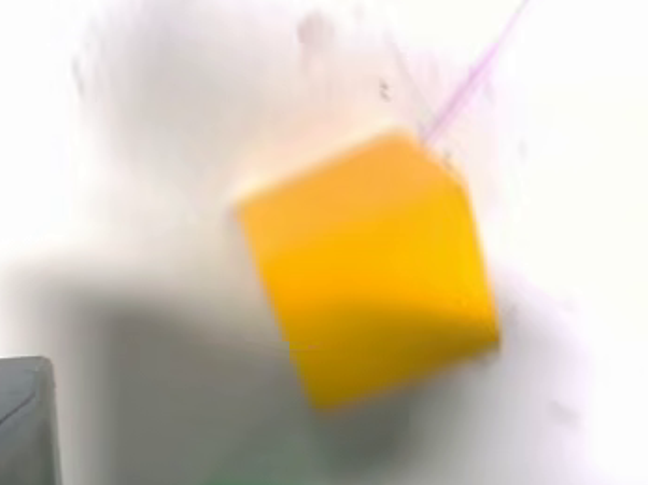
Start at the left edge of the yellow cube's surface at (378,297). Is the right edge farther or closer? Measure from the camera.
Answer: farther
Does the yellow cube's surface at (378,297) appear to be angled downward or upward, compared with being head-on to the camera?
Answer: downward
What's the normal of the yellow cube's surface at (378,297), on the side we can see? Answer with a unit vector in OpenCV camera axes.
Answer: [0.19, 0.20, -0.96]
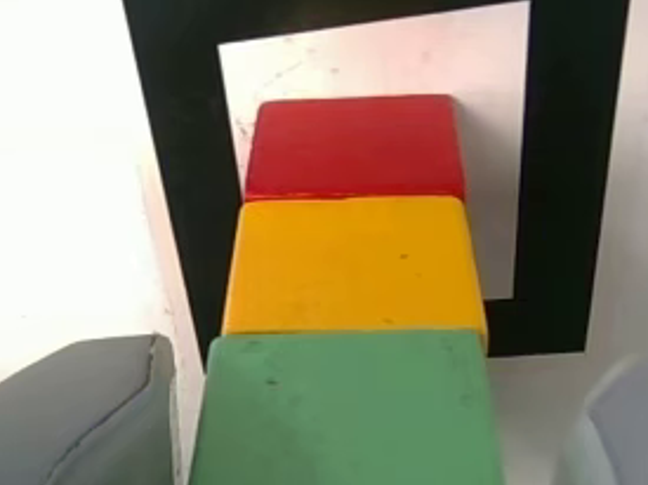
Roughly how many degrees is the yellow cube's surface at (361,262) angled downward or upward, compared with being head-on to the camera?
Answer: upward by 60°
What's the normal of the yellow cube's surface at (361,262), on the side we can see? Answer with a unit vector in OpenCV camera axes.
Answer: [-0.02, -0.87, -0.49]
